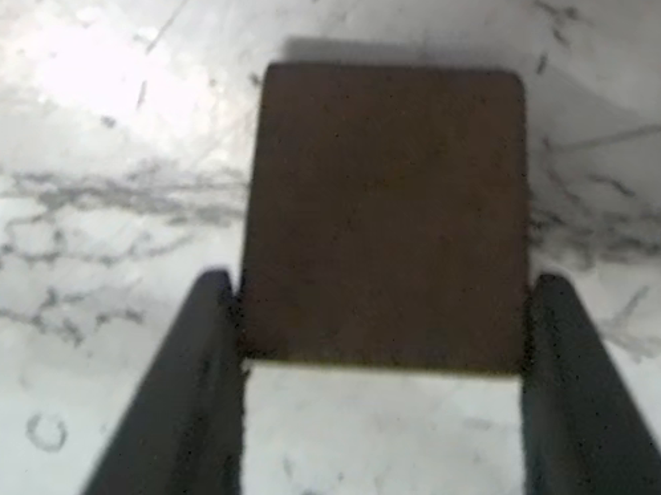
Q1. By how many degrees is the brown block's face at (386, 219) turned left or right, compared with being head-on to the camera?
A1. left by 3°

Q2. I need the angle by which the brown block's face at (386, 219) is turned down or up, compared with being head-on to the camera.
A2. up by 5°

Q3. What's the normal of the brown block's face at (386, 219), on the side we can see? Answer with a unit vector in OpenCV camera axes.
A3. (-0.10, -0.06, -0.99)

